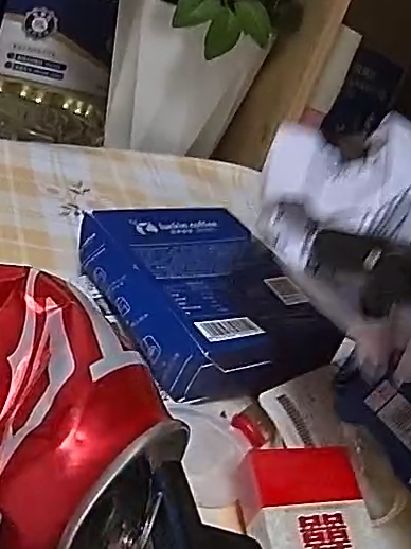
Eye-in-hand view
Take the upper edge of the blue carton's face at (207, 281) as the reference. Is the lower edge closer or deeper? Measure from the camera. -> closer
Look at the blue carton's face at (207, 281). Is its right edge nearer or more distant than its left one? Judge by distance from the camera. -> more distant
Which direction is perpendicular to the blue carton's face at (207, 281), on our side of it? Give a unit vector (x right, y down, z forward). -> (0.31, -0.84, -0.44)
